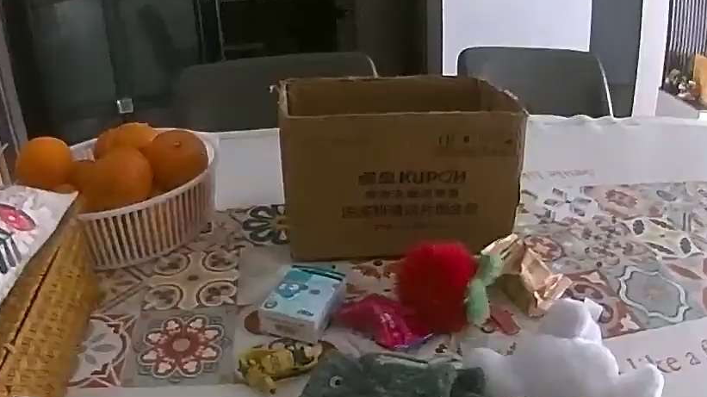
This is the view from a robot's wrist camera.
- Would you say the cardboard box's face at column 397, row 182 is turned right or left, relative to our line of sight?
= Right
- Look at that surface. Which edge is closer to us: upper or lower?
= Upper
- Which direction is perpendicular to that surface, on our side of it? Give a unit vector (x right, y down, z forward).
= [0.08, 0.46, -0.89]
